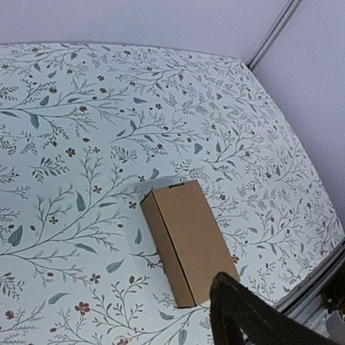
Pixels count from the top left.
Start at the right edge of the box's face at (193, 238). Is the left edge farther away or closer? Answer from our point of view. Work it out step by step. Normal (right, down, forward): [0.45, -0.48, -0.75]
Result: closer
